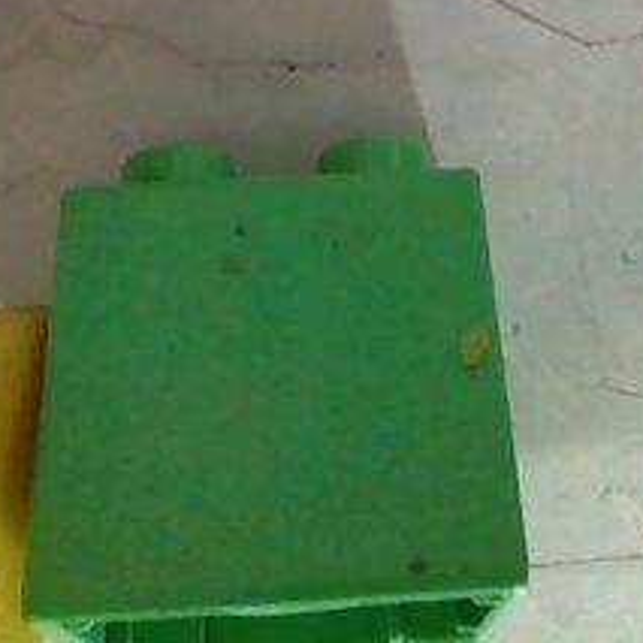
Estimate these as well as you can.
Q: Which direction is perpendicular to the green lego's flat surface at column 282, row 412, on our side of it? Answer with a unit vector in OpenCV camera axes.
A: [-0.05, -0.23, -0.97]
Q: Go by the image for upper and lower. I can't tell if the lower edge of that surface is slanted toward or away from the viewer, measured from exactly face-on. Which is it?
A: toward the viewer
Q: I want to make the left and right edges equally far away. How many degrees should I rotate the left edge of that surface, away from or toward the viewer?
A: turn it 5° toward the viewer
